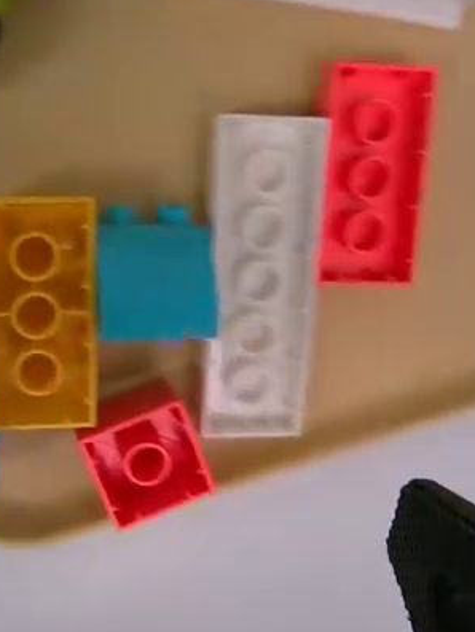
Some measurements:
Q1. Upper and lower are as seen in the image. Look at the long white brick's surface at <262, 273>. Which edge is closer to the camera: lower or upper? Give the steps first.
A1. Normal (right, down, forward): x=0.33, y=0.24, z=-0.91
Result: the upper edge

